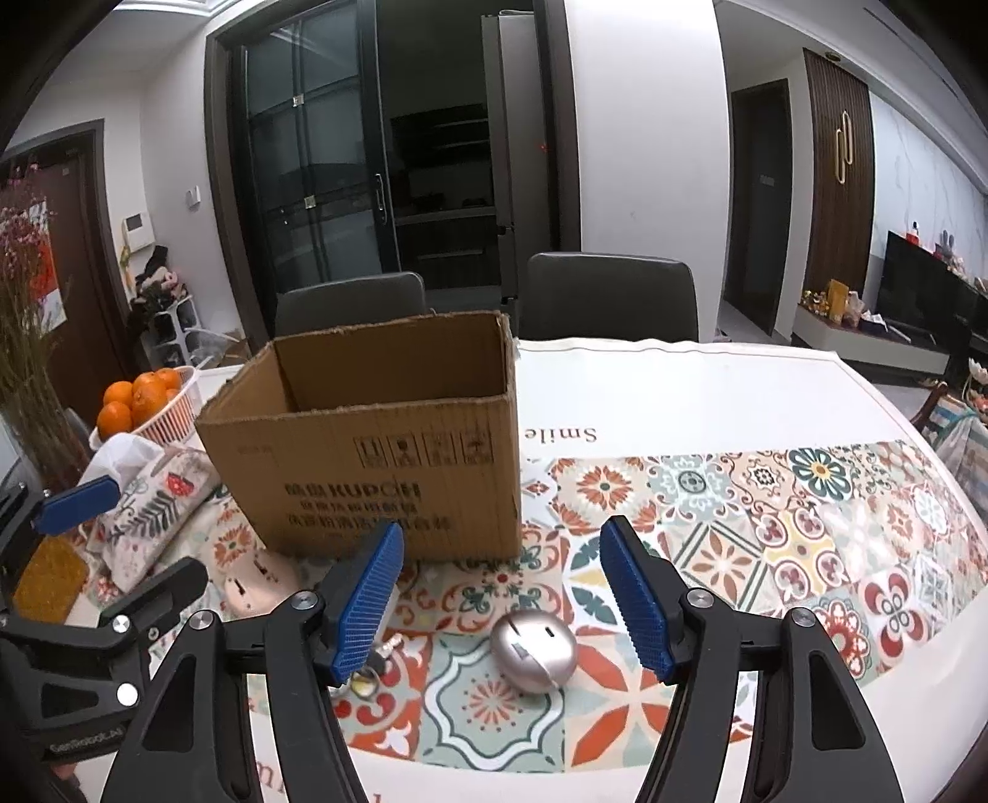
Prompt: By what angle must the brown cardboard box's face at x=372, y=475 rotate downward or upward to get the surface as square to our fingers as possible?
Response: Turn it up by 22 deg

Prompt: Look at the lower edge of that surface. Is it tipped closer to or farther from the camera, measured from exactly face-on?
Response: Farther

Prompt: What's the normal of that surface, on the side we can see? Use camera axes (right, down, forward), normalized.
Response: (-0.01, 0.54, -0.84)

